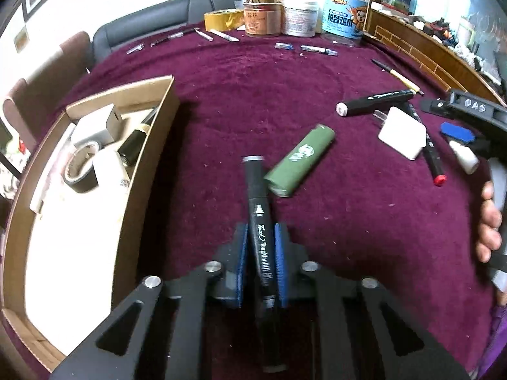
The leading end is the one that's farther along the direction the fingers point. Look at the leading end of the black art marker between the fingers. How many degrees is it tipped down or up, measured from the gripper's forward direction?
up by 40°

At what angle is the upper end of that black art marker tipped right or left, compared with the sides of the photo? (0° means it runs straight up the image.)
left by 4°

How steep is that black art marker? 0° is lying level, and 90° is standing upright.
2°

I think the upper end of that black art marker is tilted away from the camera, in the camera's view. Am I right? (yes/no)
yes

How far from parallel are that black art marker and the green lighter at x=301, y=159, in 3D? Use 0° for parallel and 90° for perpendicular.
45°

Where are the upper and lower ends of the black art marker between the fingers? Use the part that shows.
x=255, y=155 and x=272, y=372

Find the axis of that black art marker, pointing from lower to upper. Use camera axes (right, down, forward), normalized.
[-0.05, -0.85, 0.52]

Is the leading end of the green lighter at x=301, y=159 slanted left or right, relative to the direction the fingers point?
right

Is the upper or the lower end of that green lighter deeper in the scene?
the upper end

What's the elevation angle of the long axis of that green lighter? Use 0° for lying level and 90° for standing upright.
1°

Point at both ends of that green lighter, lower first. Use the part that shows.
x=271, y=190 and x=330, y=127

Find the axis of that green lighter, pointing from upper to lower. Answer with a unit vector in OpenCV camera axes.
[-0.67, 0.66, -0.34]

